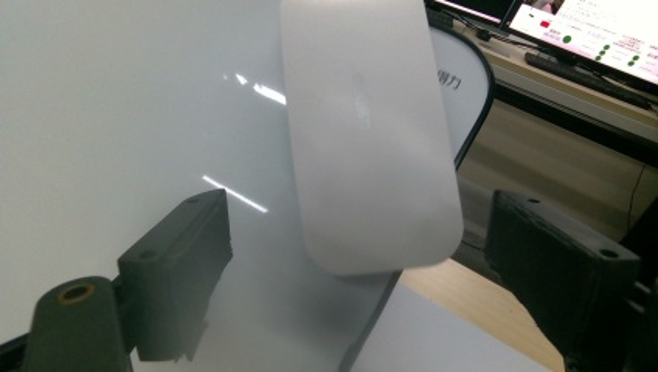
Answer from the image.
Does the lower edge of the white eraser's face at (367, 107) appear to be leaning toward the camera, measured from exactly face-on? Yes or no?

yes

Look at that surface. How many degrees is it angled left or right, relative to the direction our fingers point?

10 degrees left

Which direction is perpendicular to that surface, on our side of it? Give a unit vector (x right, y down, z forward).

[-0.15, -0.14, -0.98]

